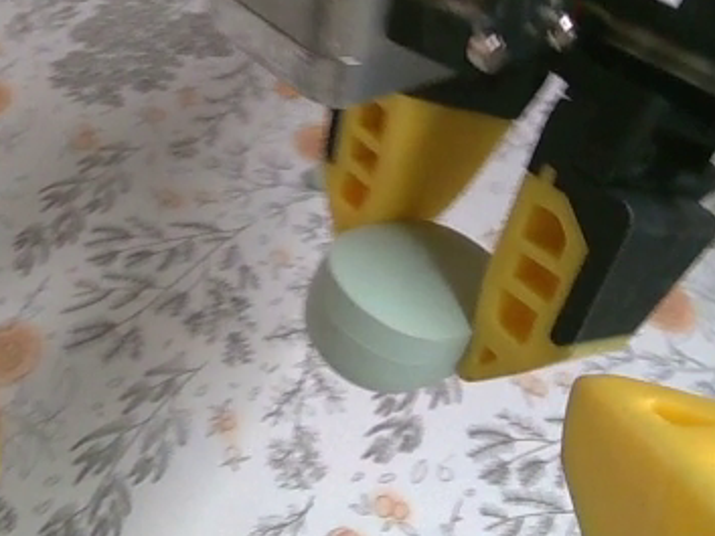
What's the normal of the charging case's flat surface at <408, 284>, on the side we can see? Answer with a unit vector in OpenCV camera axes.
(0.32, -0.68, -0.66)
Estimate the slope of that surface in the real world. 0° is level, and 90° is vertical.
7 deg
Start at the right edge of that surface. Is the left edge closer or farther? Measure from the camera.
Closer
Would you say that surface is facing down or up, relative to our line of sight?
Up
